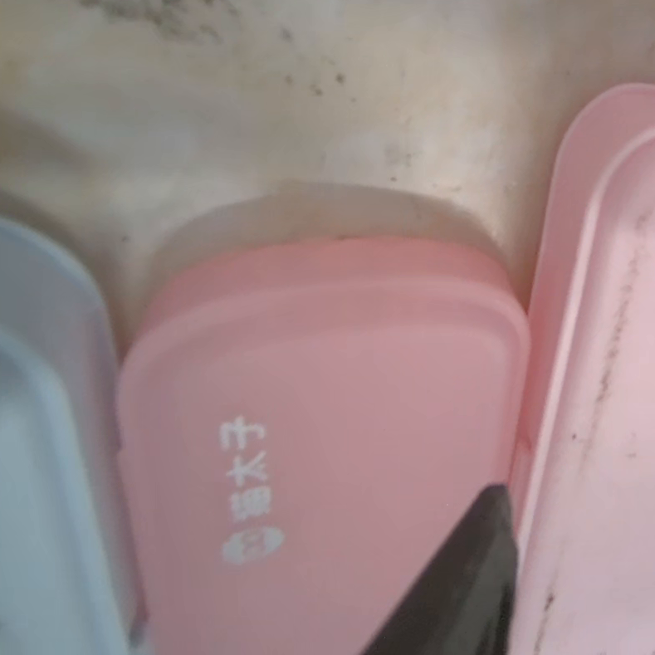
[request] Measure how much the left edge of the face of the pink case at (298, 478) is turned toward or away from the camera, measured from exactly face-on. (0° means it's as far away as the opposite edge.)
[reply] toward by 3°
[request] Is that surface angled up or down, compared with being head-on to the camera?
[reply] down
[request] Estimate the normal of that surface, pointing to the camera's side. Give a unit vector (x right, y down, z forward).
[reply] x=0.02, y=0.60, z=-0.80
